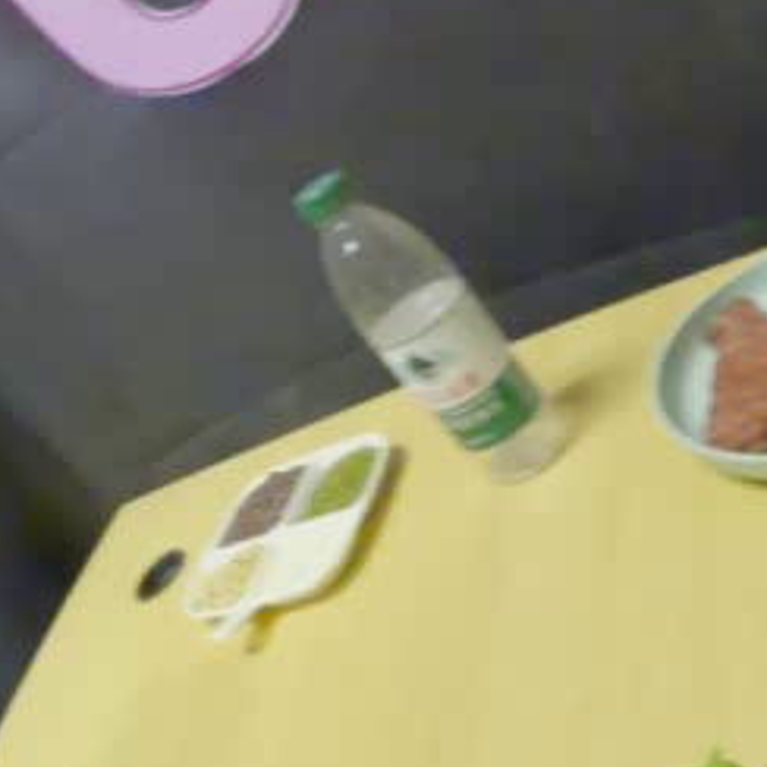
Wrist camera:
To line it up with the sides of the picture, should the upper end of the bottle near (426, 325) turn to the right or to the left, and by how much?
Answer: Turn it to the right by 38°
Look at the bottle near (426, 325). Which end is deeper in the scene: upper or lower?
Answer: The lower end
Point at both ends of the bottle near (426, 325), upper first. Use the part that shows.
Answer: (313, 181) and (541, 470)
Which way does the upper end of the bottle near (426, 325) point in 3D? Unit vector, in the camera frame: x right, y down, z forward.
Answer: (-0.57, -0.77, -0.28)
